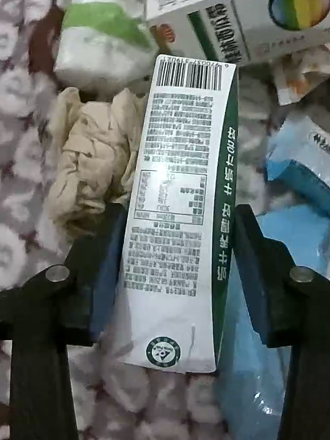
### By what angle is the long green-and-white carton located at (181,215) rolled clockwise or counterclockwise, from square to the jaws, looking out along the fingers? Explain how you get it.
Ends: upper (193,56); lower (168,372)
Axis, lower to upper (right, down, forward): x=0.09, y=-0.98, z=0.20
Fingers: x=0.03, y=-0.50, z=0.87
Result: 6 degrees clockwise

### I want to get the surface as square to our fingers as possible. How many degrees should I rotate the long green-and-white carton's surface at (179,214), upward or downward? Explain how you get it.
Normal (right, down, forward): x=-0.02, y=-0.21, z=-0.98
Fingers: x=0.03, y=-0.50, z=0.87
Result: turn it 42 degrees downward

